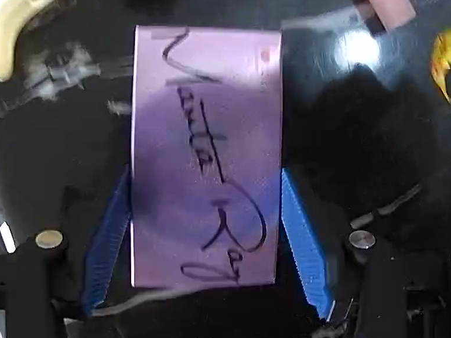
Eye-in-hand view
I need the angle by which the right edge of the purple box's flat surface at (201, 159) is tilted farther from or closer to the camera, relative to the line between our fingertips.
4 degrees farther.
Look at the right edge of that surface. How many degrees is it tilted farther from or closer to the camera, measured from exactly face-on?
4 degrees farther.
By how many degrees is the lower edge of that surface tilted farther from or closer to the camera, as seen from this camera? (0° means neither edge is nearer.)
0 degrees.
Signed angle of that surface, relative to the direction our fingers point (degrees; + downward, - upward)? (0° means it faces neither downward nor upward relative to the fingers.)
-28
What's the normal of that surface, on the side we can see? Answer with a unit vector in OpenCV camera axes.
x=0.14, y=0.03, z=-0.99
